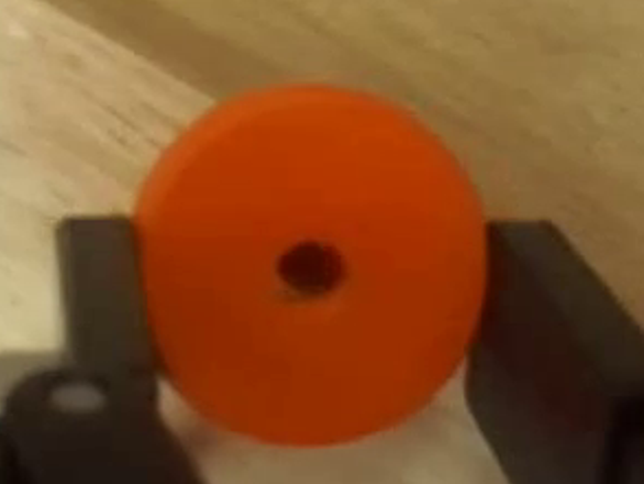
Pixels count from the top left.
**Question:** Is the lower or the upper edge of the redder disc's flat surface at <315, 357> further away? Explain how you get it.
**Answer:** Normal (right, down, forward): (0.14, 0.17, -0.98)
Result: lower

